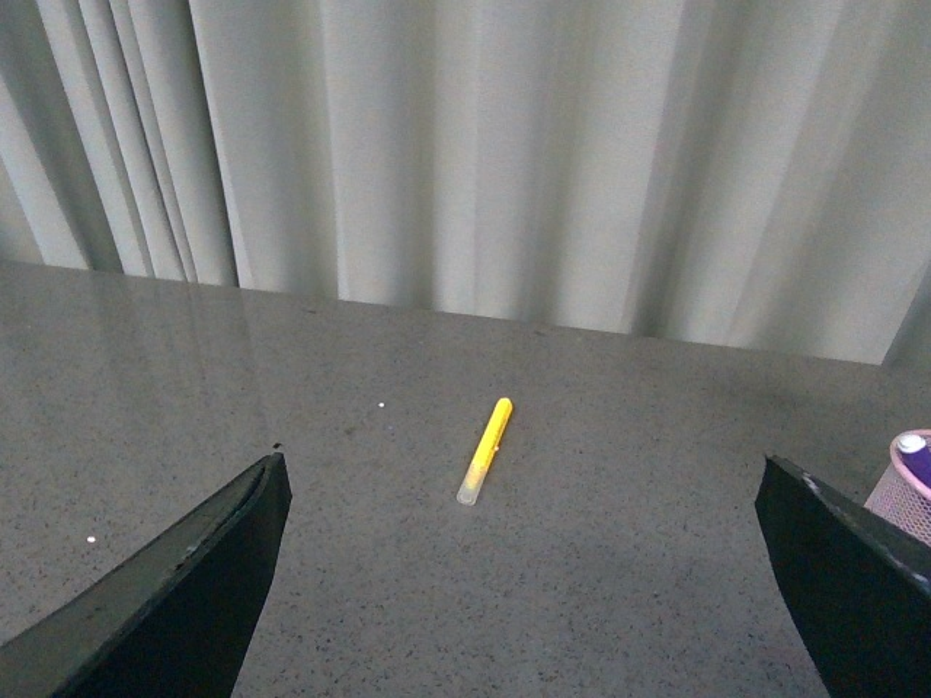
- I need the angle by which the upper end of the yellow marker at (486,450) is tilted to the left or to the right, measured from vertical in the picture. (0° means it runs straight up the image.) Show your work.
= Ends: upper (507,398); lower (463,504)
Result: Right by 22°.
